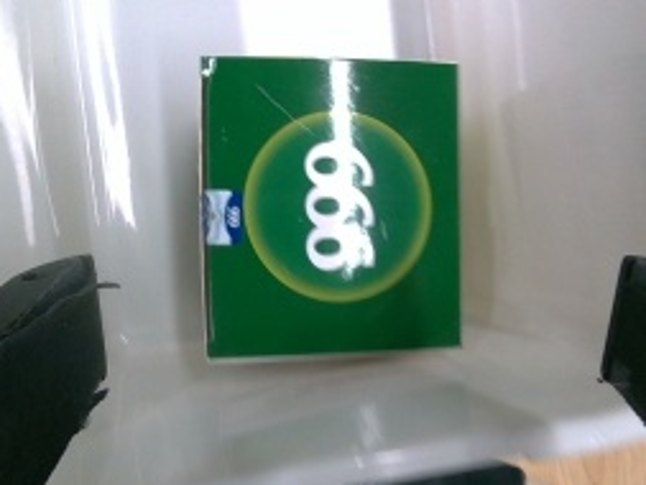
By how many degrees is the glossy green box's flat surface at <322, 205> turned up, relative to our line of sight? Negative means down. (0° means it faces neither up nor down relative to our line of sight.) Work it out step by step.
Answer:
Normal (right, down, forward): x=0.13, y=0.06, z=-0.99
Result: 0
